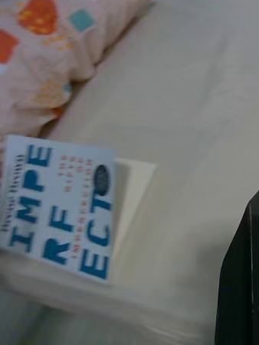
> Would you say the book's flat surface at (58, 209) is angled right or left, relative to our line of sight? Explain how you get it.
Normal (right, down, forward): (-0.66, -0.06, -0.75)
Result: left
